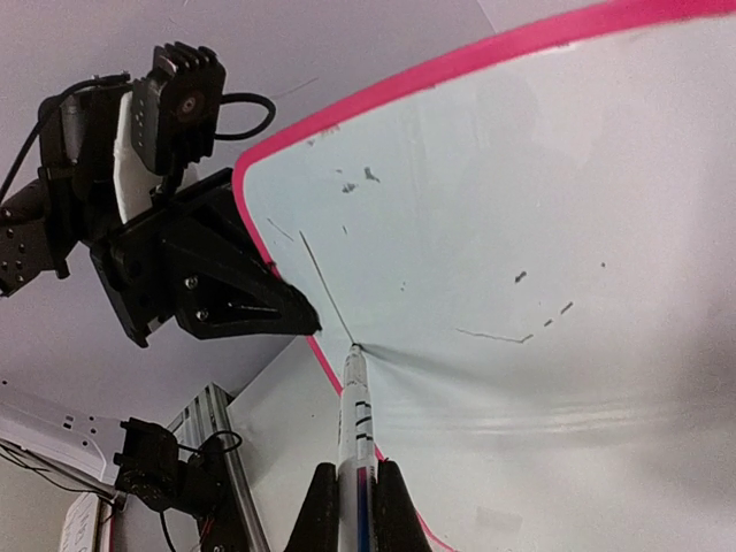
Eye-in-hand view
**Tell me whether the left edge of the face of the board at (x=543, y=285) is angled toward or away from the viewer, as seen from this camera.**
Away

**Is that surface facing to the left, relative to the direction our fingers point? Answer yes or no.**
Yes

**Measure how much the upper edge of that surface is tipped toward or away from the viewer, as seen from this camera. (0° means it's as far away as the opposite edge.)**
Toward by 34 deg

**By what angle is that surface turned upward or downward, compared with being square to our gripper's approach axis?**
Down by 14 deg

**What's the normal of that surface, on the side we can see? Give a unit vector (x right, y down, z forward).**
x=-0.60, y=0.51, z=-0.61

